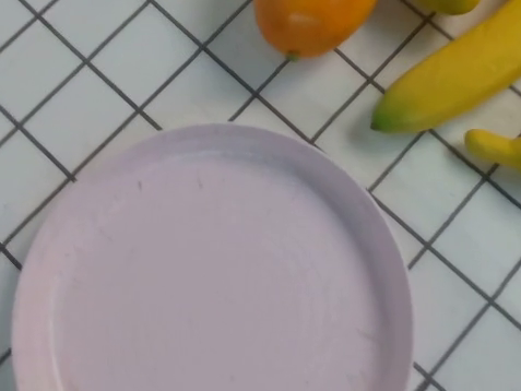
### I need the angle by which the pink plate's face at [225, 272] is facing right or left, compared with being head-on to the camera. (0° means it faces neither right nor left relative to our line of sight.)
left by 11 degrees

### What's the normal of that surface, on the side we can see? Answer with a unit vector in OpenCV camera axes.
(-0.15, -0.12, -0.98)

